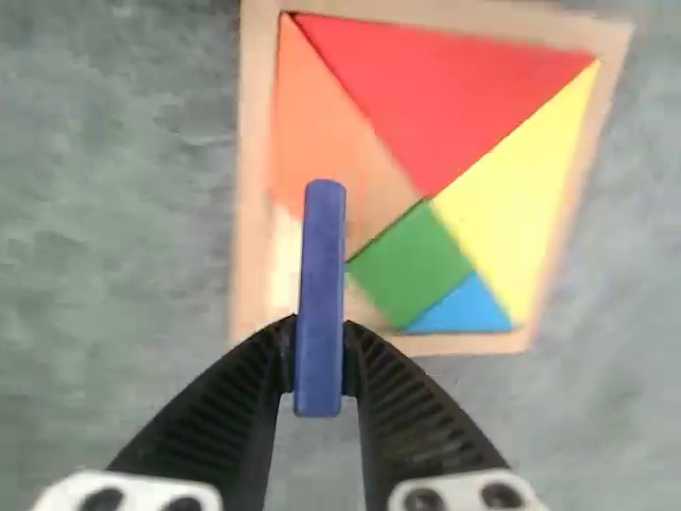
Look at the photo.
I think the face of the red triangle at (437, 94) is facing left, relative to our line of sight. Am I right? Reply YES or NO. NO
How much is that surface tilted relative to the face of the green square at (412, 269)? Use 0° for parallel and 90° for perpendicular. 0°.
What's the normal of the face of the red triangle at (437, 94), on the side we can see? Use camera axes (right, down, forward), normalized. [0.30, 0.37, -0.88]
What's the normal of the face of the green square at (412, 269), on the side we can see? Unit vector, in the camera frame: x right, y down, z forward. [0.30, 0.37, -0.88]
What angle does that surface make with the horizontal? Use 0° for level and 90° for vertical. 1°.
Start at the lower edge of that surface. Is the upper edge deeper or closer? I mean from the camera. Closer.
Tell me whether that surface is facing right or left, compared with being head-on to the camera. Right.
